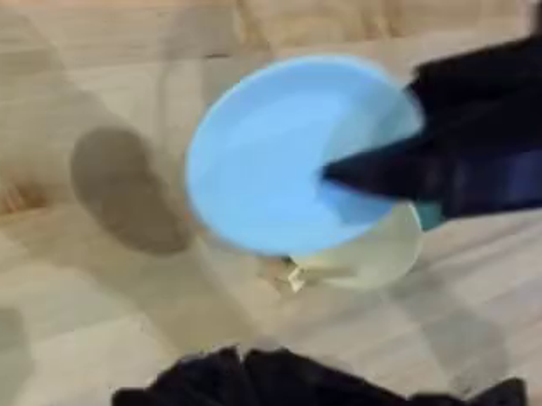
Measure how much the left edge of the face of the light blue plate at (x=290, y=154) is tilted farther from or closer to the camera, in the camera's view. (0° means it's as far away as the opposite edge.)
closer by 6°
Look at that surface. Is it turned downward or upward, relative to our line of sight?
down
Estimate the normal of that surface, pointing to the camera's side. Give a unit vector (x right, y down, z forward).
[0.07, 0.55, -0.83]
